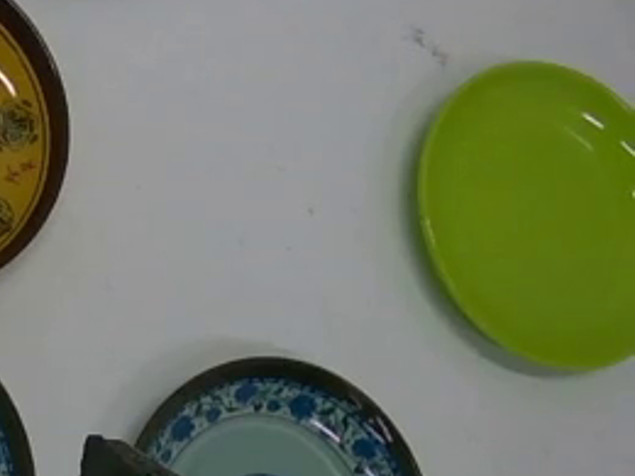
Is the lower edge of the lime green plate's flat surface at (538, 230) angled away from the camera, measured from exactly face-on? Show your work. Normal (right, down, forward): (0.60, -0.24, -0.76)
Result: No
